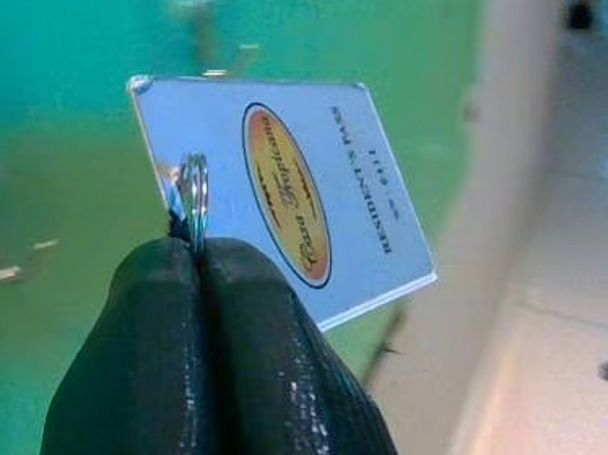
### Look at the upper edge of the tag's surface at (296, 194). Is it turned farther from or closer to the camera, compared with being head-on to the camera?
farther

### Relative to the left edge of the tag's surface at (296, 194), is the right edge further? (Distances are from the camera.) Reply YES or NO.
YES

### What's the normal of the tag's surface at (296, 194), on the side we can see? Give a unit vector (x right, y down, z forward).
x=0.78, y=-0.28, z=-0.56

